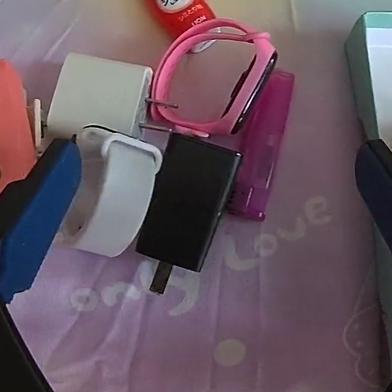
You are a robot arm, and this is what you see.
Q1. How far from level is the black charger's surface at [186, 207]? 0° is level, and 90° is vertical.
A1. 8°

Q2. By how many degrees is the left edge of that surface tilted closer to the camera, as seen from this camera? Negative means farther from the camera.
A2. 2

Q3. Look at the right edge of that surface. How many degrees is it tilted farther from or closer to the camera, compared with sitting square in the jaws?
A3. Farther from the camera by 5°

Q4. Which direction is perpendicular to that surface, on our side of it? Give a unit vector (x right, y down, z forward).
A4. x=0.06, y=-0.02, z=-1.00

